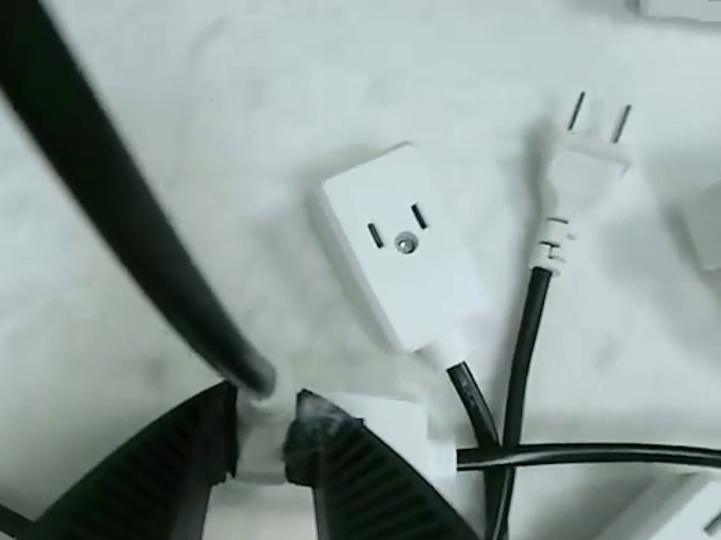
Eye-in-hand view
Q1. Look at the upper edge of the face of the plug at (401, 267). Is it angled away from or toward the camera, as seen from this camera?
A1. away from the camera

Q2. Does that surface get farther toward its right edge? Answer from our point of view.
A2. yep

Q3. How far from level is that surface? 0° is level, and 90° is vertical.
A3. 10 degrees

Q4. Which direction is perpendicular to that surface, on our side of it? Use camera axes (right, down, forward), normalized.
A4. x=0.12, y=-0.28, z=-0.95

